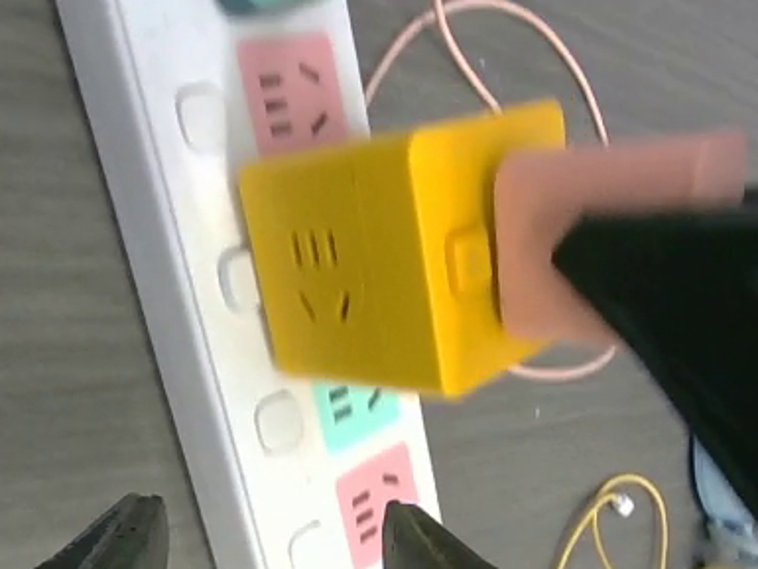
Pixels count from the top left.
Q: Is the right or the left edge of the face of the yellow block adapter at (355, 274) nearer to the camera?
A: the right edge
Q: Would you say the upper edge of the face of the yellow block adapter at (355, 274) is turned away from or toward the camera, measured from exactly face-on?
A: toward the camera
